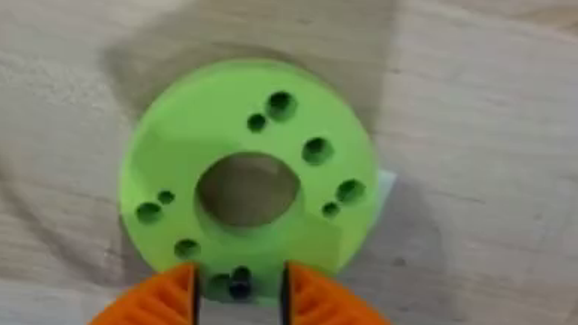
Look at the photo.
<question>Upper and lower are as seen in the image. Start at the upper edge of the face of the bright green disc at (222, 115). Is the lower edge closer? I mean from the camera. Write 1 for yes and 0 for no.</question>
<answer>0</answer>
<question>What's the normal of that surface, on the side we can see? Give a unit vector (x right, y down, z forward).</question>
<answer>[0.08, 0.34, -0.94]</answer>
